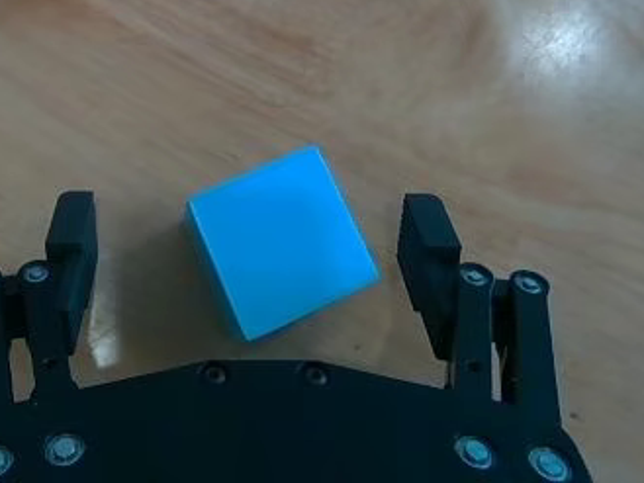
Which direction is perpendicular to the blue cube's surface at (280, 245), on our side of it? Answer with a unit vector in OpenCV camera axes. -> (0.18, -0.11, -0.98)
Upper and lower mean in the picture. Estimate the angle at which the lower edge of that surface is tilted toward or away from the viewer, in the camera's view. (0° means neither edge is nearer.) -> Toward the viewer by 6°
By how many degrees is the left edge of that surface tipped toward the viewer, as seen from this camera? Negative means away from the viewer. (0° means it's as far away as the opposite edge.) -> 8
